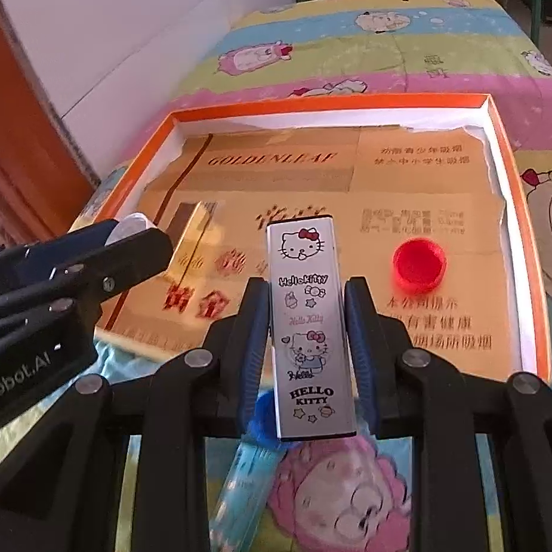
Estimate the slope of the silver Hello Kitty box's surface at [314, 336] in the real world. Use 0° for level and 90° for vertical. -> 14°
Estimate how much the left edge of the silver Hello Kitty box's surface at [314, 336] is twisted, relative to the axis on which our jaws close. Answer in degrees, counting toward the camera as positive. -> -6
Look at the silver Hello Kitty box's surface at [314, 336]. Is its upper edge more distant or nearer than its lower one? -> more distant
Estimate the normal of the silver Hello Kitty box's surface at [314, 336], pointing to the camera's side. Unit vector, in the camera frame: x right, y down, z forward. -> x=-0.19, y=-0.33, z=-0.92
